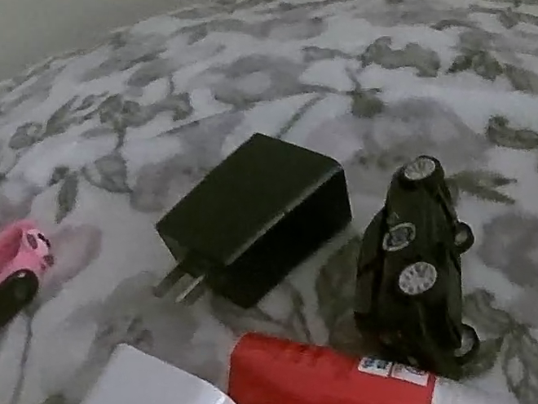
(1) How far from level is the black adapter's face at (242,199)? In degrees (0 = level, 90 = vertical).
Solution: 5 degrees
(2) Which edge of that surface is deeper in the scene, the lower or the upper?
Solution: the upper edge
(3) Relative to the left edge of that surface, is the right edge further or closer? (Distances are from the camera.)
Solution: closer
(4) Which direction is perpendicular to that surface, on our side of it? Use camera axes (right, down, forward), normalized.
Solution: x=-0.26, y=-0.68, z=-0.69
